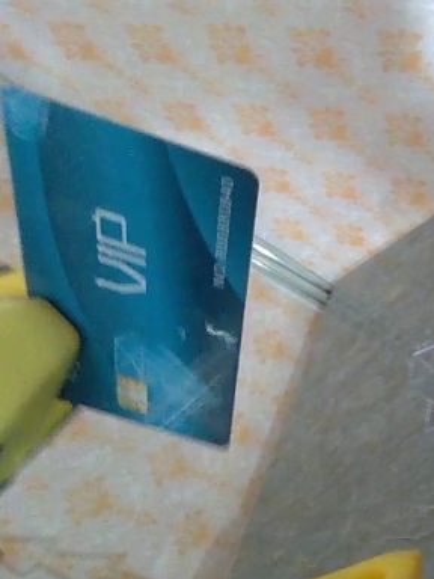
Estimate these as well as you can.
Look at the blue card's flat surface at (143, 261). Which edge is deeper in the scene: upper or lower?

lower

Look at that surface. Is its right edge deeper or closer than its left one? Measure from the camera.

closer

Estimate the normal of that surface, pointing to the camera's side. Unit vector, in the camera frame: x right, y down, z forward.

[-0.40, 0.43, -0.81]

